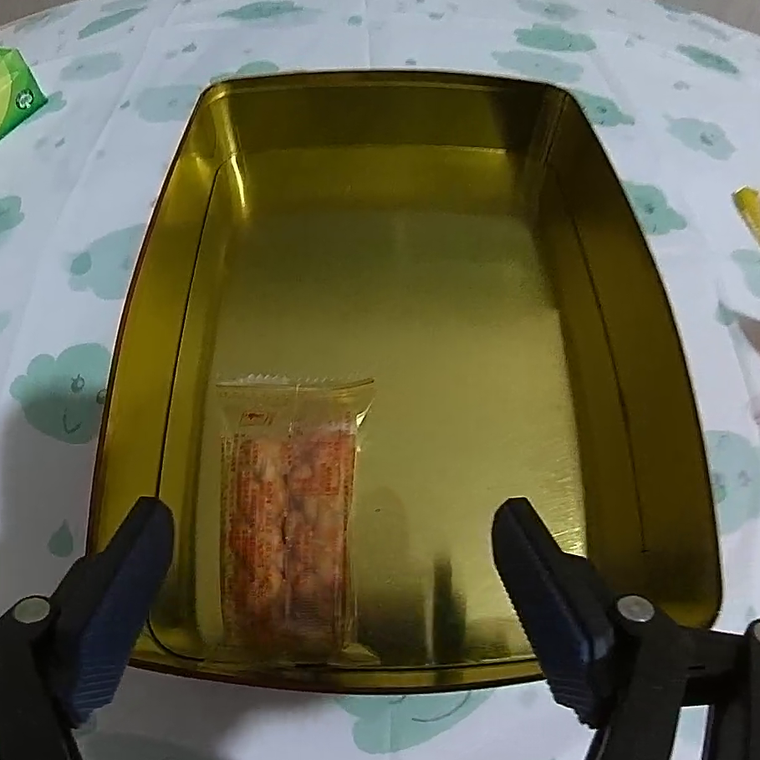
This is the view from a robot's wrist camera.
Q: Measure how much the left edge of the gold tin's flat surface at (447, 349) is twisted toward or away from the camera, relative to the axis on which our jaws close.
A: 4° away
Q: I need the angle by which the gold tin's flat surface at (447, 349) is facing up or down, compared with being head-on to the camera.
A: 28° up
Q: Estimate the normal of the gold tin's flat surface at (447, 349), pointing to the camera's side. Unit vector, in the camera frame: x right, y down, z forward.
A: x=0.04, y=-0.42, z=-0.91
